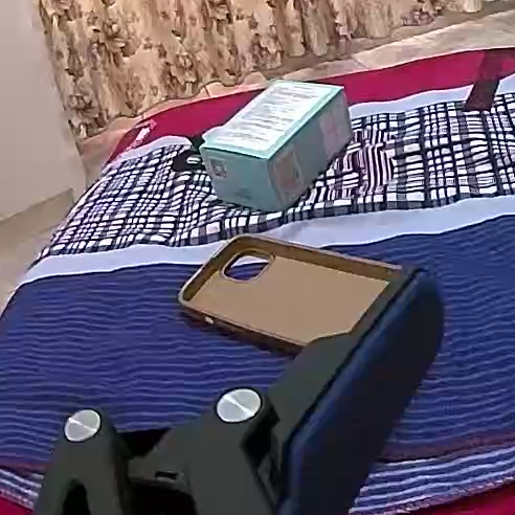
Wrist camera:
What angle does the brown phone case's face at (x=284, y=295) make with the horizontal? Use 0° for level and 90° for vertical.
2 degrees
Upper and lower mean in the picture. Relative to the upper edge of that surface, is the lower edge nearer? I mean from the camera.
yes
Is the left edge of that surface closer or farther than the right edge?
farther
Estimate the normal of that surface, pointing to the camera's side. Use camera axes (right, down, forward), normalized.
[-0.31, -0.82, -0.48]
